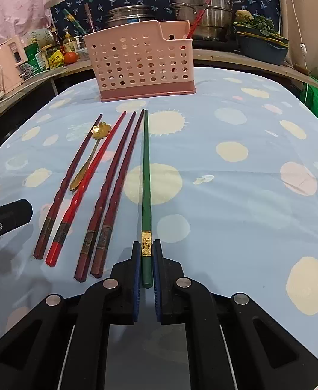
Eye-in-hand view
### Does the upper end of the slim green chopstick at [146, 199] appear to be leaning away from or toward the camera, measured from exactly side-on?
away

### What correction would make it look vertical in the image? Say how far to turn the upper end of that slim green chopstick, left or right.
0 deg

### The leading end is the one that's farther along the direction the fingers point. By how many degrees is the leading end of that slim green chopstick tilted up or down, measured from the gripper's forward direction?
36 deg up

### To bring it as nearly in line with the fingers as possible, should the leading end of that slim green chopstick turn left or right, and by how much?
turn it 1 deg right

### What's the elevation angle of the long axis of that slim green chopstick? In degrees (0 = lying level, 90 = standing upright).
2 deg

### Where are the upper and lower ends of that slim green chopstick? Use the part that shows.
[145, 109] and [147, 288]

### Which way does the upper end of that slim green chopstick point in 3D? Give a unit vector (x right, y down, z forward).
x=-0.05, y=-0.75, z=0.66

